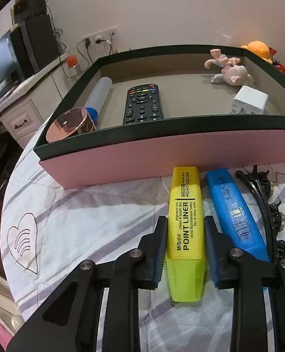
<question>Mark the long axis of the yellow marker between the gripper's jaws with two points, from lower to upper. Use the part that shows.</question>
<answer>(186, 302) and (184, 166)</answer>
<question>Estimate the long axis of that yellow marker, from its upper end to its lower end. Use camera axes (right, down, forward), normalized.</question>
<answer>(-0.12, 0.85, -0.52)</answer>
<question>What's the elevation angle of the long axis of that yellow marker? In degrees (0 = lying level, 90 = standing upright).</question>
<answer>0 degrees</answer>
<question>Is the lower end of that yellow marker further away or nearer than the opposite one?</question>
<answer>nearer</answer>
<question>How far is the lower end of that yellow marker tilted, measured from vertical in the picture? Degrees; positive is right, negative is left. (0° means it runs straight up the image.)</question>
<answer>1</answer>
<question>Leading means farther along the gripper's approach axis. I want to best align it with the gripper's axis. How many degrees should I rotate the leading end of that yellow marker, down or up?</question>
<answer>turn it down by 43 degrees</answer>
